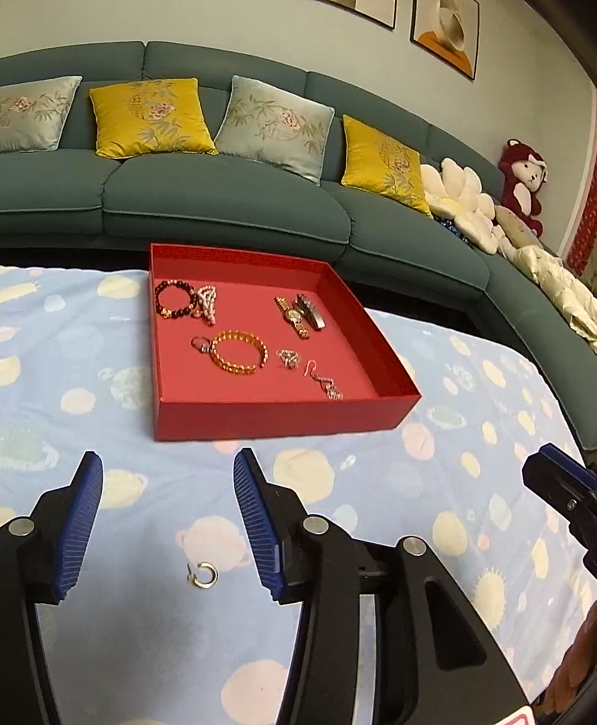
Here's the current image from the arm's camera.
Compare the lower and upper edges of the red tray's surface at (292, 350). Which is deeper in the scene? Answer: The upper edge.
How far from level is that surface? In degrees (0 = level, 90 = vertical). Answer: 0°.
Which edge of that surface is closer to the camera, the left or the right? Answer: The left edge.
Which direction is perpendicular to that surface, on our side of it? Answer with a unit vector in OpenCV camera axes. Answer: x=0.35, y=-0.70, z=-0.63
